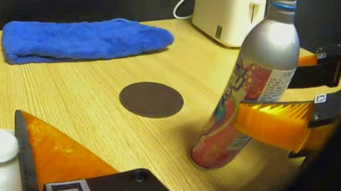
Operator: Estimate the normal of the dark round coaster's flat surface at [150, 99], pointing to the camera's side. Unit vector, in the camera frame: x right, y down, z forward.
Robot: x=0.23, y=-0.80, z=-0.55
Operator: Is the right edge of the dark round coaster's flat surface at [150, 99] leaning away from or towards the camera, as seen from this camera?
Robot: Away from the camera
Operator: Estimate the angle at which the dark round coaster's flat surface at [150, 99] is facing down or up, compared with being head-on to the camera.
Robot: Up by 54 deg
